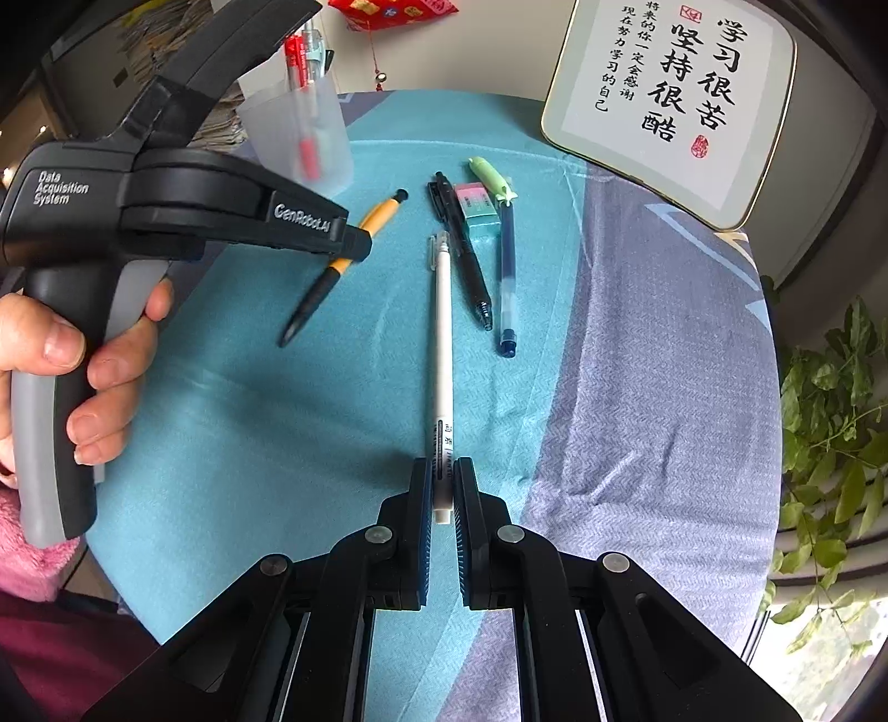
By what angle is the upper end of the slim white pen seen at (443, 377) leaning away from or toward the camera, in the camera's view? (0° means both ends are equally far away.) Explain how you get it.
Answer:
Ends: upper (443, 231); lower (443, 523)
Axis, lower to upper (right, down, forward): x=0.00, y=-0.87, z=0.50
Result: Away by 33 degrees
